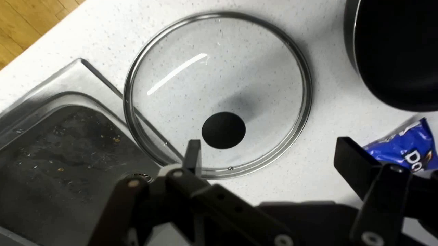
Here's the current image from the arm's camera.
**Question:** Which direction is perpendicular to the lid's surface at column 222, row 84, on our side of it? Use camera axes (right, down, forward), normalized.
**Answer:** [0.07, 0.55, -0.83]

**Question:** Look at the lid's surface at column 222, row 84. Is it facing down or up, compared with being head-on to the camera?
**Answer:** down

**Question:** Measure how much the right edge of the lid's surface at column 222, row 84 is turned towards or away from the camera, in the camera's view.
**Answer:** away by 5°

